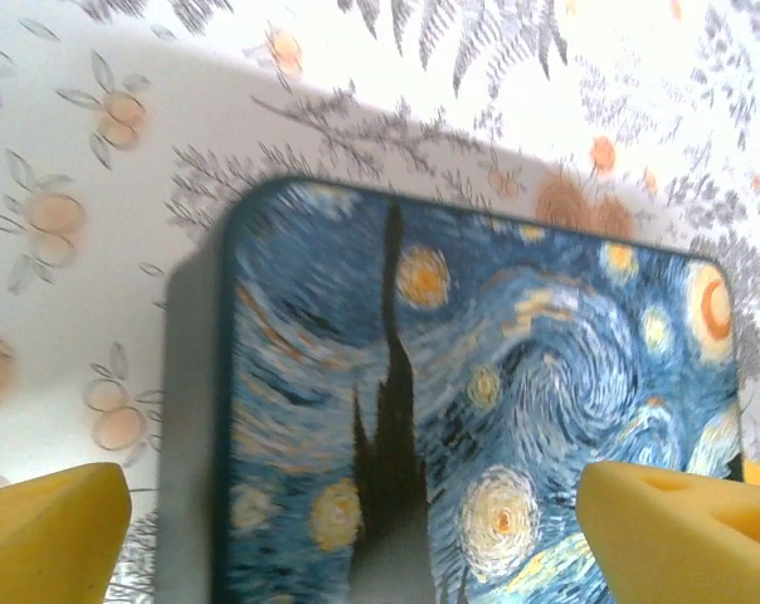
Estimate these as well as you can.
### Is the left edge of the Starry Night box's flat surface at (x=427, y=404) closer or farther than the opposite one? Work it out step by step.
Normal (right, down, forward): [0.54, -0.07, -0.84]
Result: closer

